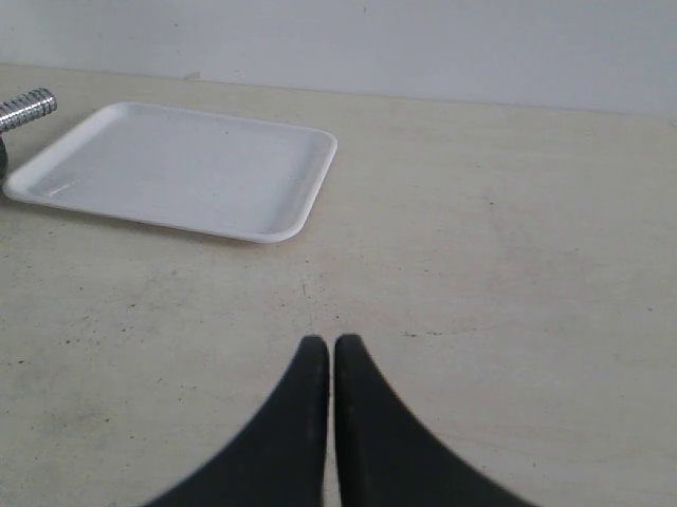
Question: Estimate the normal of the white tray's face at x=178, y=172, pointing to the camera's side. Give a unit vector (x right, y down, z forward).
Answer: [0.06, -0.77, -0.63]

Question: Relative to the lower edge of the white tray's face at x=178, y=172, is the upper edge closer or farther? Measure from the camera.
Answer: Farther

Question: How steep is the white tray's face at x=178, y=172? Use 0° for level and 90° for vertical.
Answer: 0 degrees

